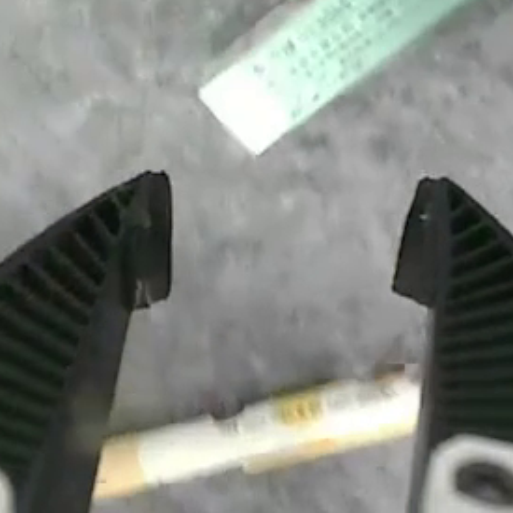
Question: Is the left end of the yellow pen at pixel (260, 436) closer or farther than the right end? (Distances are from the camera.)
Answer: Farther

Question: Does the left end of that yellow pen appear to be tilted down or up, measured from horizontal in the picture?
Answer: Down

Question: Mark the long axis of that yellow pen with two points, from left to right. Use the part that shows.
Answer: (91, 474) and (425, 399)

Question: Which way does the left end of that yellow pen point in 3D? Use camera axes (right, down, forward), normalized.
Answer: (-0.92, 0.26, 0.31)

